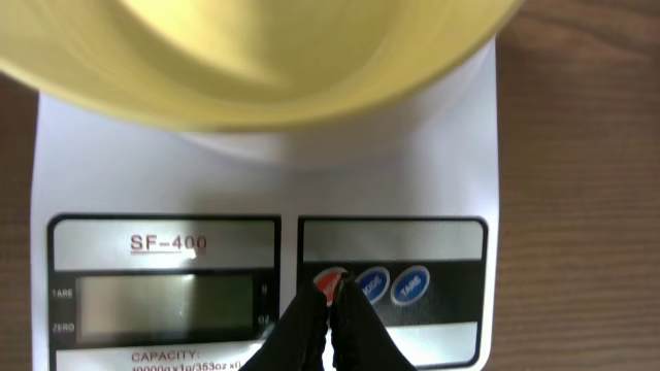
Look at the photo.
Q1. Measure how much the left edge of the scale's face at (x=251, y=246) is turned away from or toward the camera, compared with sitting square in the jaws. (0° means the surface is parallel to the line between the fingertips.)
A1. Toward the camera by 9°

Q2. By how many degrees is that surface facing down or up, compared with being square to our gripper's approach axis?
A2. Up by 24°

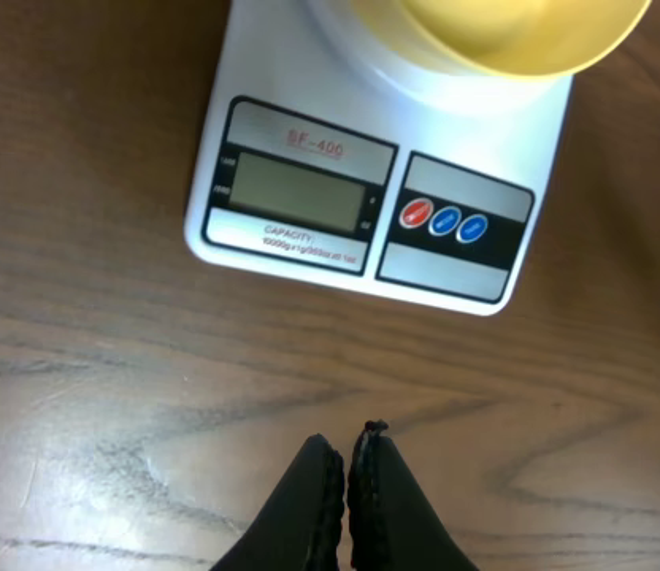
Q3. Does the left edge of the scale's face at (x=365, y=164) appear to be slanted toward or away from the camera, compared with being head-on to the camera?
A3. Toward the camera

